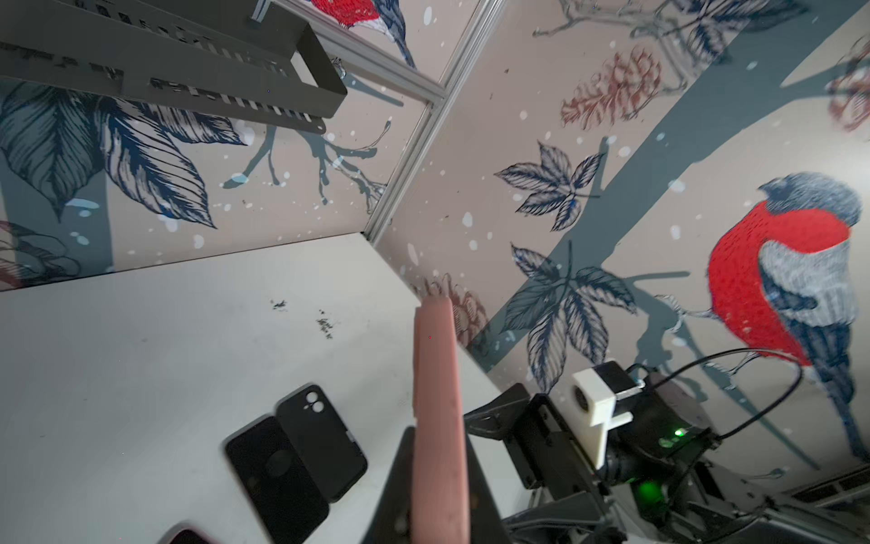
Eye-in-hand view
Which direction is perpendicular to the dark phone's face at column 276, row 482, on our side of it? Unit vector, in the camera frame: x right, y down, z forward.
x=0.55, y=-0.68, z=-0.48

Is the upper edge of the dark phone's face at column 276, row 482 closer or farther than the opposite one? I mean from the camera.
farther

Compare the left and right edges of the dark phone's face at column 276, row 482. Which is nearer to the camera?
the left edge

